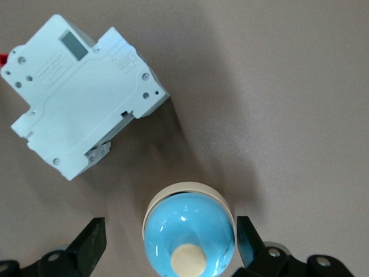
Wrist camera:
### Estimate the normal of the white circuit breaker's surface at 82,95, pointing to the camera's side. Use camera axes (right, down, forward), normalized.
(-0.01, 0.15, -0.99)

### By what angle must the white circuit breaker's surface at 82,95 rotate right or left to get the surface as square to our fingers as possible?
Turn it right by 1°

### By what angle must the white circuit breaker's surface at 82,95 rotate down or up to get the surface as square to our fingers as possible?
Turn it up by 2°

